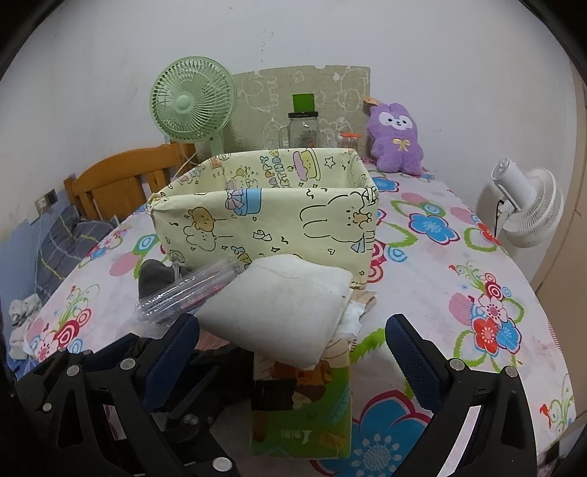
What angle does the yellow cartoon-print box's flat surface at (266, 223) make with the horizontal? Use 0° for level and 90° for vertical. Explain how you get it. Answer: Normal (right, down, forward): [-0.11, 0.58, -0.81]
Up: [-0.07, -0.83, -0.55]
Result: 89°.
